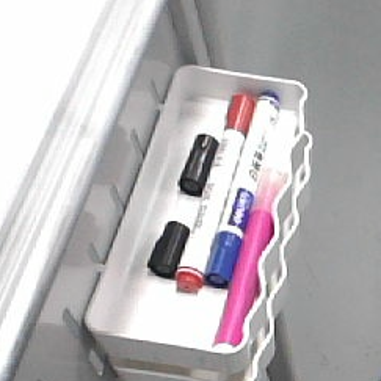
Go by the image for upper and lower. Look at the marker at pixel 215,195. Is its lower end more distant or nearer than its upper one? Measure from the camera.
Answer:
Nearer.
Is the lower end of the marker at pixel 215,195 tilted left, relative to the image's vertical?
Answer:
Yes.
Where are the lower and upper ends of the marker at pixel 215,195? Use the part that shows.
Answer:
182,291 and 248,95
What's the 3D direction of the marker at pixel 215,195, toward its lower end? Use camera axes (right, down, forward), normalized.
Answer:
x=-0.28, y=0.75, z=-0.60
